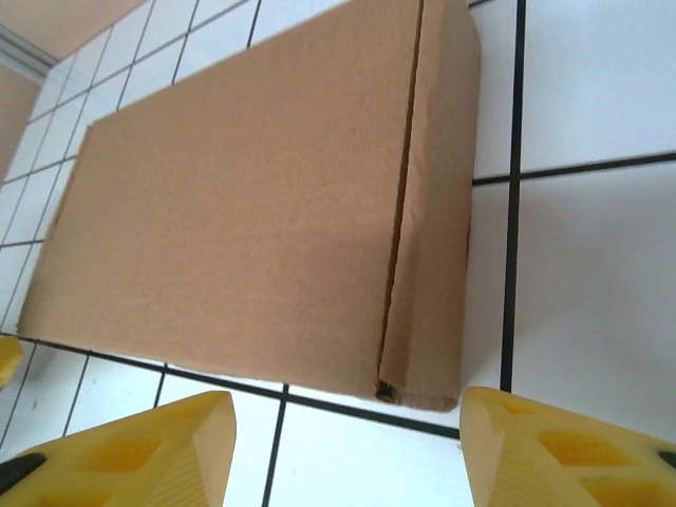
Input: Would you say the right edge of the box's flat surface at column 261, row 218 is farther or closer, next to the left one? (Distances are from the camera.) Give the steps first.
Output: Normal (right, down, forward): [-0.56, -0.30, -0.77]
Result: closer
